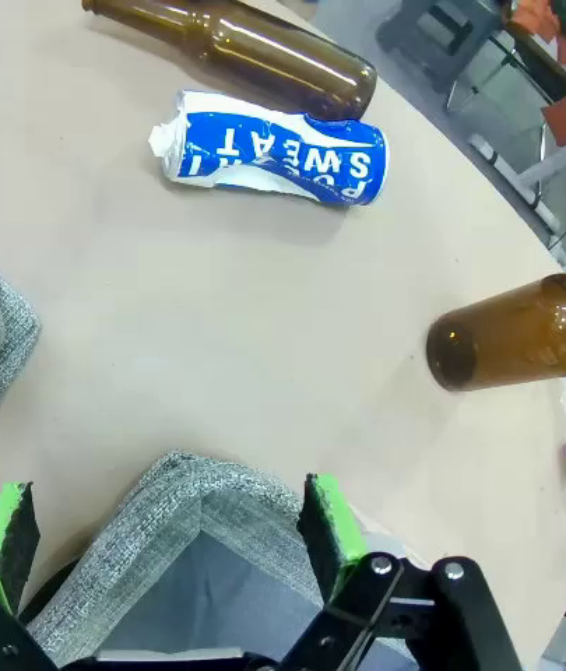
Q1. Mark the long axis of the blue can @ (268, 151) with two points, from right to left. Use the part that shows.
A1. (385, 178) and (150, 132)

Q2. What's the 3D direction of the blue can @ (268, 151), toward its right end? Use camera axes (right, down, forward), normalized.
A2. x=0.90, y=0.06, z=0.44

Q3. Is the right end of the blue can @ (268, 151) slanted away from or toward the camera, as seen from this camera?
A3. away

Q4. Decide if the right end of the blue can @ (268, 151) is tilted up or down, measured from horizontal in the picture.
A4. down

